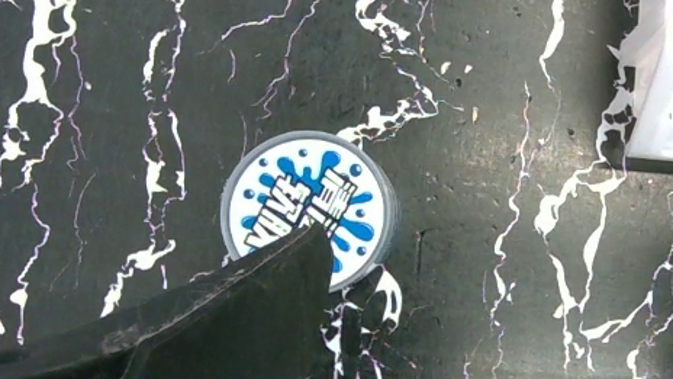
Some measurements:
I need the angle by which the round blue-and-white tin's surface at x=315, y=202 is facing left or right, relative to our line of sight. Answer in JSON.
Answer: {"direction": "left", "degrees": 10}
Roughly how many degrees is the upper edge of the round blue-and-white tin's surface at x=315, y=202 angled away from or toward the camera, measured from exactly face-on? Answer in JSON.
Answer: {"direction": "away", "degrees": 4}
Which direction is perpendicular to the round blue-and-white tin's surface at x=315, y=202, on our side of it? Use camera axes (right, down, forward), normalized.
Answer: [-0.15, -0.09, -0.99]
